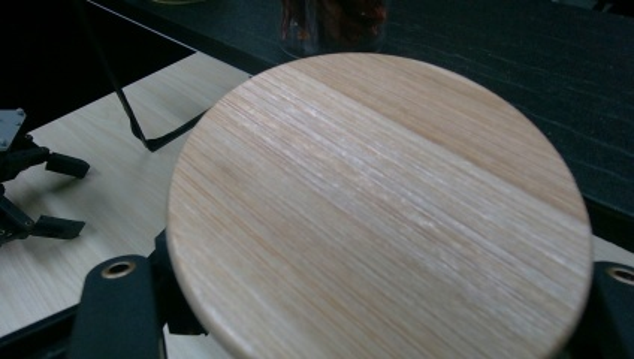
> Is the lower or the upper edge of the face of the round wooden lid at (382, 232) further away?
The upper edge.
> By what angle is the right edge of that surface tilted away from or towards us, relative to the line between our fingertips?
1° towards us.
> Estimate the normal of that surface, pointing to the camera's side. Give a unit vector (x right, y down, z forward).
[-0.01, -0.55, -0.83]
